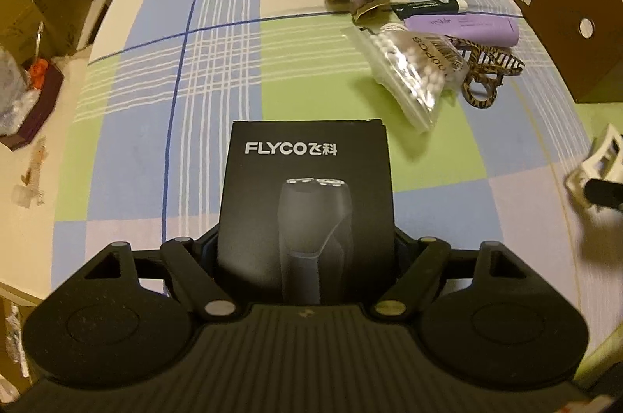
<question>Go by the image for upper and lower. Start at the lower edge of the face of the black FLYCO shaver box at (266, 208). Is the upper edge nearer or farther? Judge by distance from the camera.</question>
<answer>farther</answer>
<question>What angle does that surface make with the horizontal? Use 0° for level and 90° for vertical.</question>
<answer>4 deg</answer>
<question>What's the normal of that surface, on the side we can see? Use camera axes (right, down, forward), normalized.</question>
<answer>[0.01, -0.26, -0.97]</answer>
